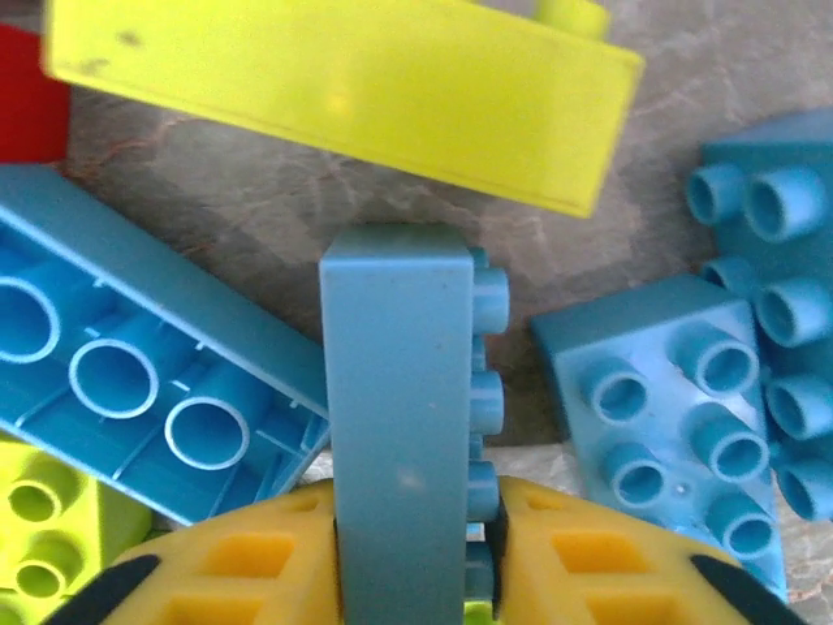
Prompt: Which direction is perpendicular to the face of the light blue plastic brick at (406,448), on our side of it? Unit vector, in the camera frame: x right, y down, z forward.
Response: [0.01, 0.27, -0.96]

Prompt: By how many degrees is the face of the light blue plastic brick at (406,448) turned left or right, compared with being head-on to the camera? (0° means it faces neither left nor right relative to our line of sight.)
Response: 0°

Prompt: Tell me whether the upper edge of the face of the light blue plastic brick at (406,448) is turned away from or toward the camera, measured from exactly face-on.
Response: toward

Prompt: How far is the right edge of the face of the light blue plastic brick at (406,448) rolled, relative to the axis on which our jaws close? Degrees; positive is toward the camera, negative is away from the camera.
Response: -1

